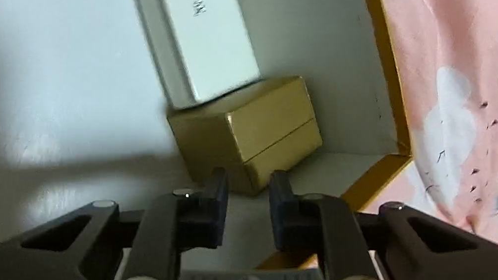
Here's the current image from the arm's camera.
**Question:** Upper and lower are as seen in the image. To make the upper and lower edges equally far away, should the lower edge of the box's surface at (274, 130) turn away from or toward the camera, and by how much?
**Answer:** Turn it 1 degree toward the camera

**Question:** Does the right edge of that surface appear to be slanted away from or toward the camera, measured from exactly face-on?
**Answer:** Away from the camera

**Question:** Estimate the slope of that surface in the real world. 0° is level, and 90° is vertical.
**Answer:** 8 degrees

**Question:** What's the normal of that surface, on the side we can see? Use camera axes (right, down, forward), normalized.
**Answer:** (0.57, 0.03, -0.82)

